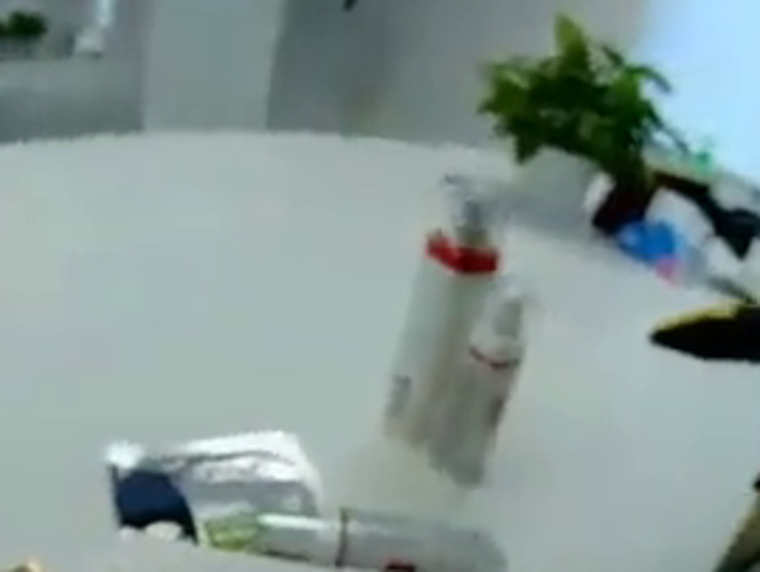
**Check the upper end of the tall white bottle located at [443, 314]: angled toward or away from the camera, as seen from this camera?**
toward

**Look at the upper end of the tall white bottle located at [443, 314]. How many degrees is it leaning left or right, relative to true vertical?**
2° right

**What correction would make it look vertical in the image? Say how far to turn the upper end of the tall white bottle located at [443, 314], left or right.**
turn it 18° left

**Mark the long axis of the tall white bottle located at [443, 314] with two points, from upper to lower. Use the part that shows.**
[483, 187] and [399, 440]

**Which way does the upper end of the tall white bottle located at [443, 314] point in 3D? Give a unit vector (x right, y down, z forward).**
[0.26, -0.91, -0.32]

